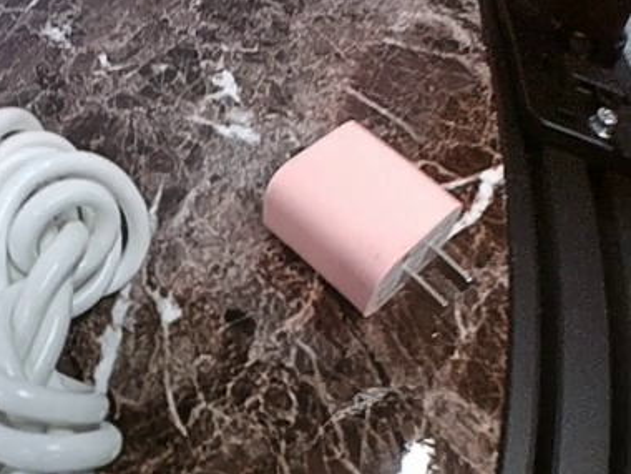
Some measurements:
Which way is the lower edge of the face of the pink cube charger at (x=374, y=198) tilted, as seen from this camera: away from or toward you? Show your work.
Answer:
Normal (right, down, forward): x=0.13, y=-0.58, z=-0.80
Result: Toward.
